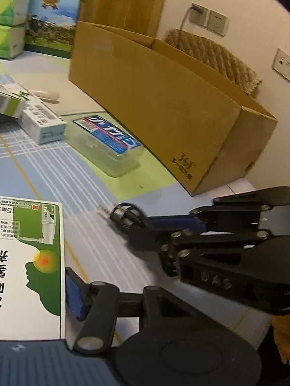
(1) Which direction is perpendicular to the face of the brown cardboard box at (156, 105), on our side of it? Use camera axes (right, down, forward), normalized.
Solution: (-0.71, 0.20, -0.68)
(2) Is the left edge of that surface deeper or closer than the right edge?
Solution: Deeper
